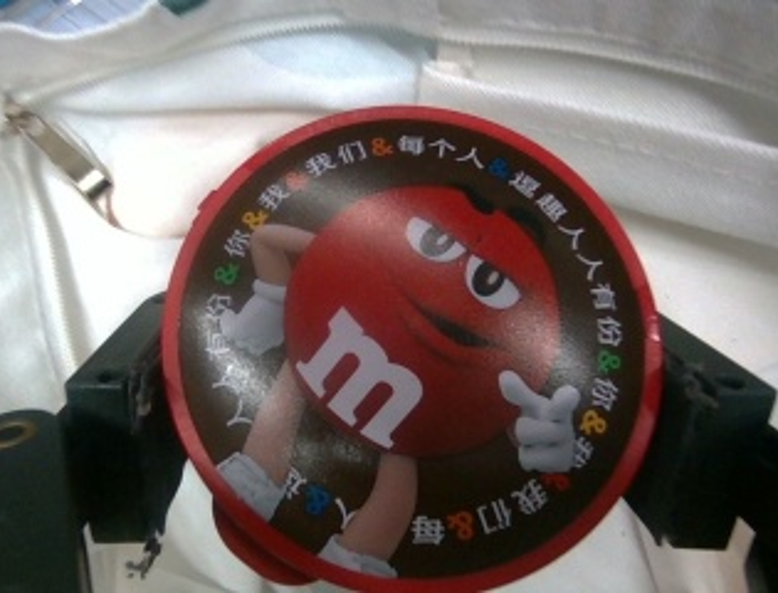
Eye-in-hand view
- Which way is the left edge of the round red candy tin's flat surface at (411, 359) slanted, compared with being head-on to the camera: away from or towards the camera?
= towards
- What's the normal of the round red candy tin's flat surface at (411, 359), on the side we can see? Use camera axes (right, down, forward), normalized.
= [0.10, -0.24, -0.97]
